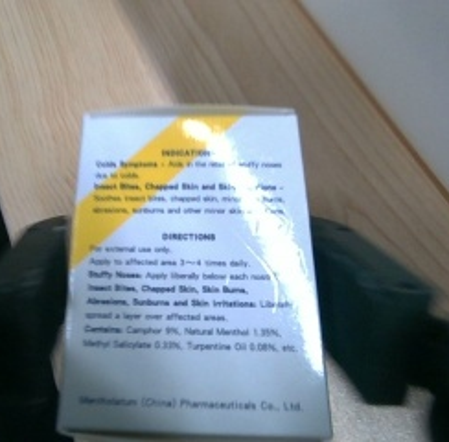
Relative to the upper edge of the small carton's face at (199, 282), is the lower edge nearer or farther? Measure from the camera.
nearer
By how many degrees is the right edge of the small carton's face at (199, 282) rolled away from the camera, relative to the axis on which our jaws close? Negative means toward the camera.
-3
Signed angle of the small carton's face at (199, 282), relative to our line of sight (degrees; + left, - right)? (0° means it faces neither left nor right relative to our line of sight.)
-4
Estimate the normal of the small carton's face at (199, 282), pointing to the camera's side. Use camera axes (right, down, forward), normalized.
[0.13, -0.29, -0.95]
